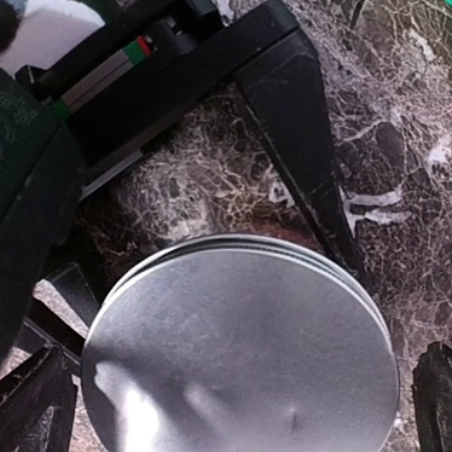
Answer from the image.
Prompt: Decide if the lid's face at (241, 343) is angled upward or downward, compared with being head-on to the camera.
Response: downward

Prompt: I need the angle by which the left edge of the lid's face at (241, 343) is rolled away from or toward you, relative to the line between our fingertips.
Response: away from me by 4 degrees

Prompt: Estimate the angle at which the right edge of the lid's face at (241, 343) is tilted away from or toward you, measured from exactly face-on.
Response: toward me by 5 degrees

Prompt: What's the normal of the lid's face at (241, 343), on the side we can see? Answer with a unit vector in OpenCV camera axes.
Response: x=-0.11, y=0.09, z=-0.99

